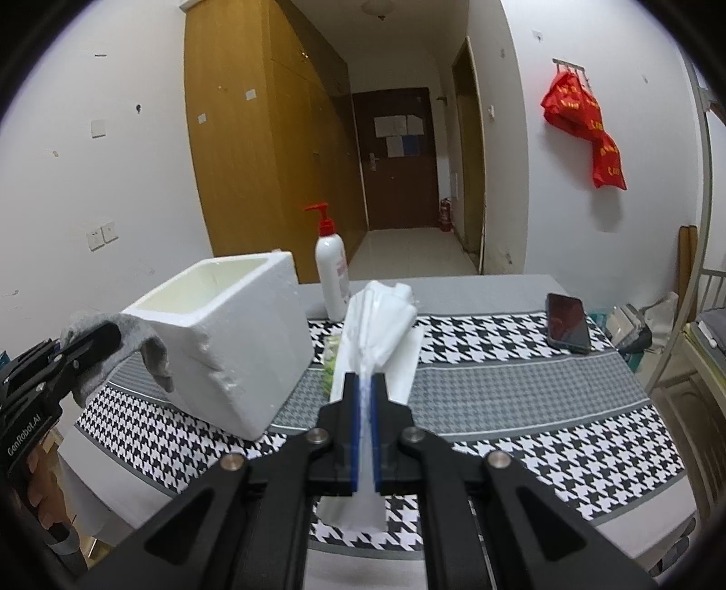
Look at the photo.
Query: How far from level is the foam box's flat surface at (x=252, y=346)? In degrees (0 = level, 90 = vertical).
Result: 90 deg
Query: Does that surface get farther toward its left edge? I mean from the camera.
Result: no
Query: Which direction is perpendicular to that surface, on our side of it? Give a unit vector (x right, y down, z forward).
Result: x=0.95, y=0.02, z=-0.32
